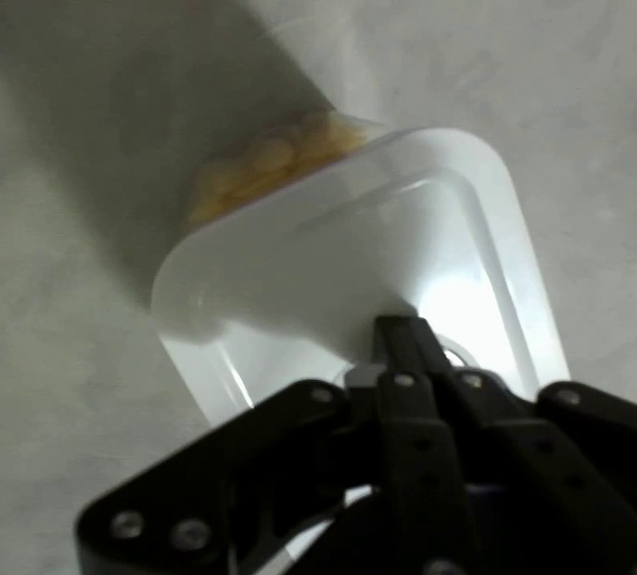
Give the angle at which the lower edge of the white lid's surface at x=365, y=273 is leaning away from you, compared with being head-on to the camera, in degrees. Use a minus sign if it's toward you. 22
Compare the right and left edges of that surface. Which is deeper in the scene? right
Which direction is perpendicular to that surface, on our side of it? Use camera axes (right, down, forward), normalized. [0.12, 0.38, -0.91]
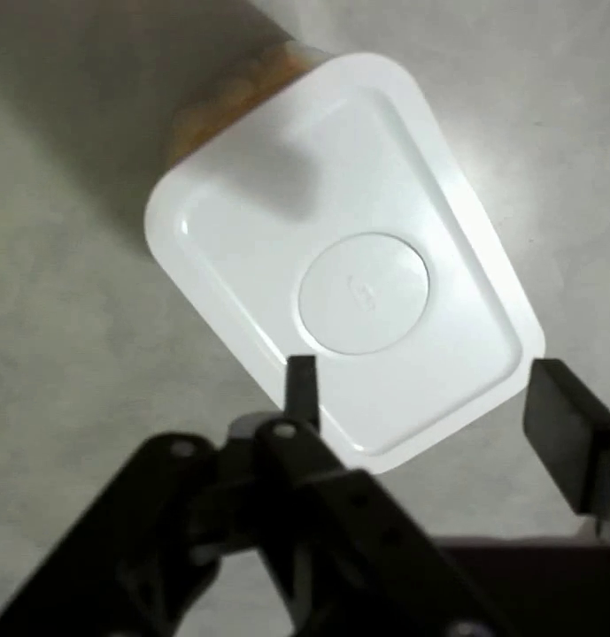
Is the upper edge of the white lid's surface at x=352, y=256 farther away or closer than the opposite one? closer
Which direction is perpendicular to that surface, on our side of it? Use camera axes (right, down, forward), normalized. [0.14, 0.49, -0.86]
